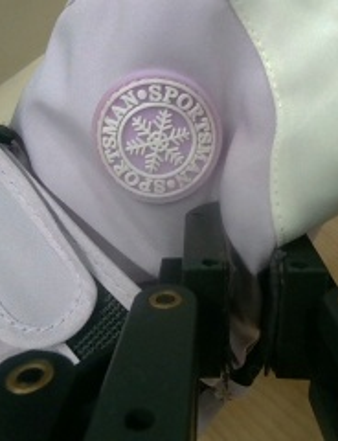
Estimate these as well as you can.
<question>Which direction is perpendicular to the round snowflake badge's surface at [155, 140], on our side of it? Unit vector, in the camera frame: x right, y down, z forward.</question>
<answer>[0.01, 0.29, -0.96]</answer>
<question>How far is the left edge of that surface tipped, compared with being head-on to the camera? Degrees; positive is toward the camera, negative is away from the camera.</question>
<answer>-2</answer>
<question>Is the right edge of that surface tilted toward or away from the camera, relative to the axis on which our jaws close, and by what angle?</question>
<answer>away from the camera by 4 degrees</answer>
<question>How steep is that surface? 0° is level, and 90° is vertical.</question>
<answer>50 degrees</answer>
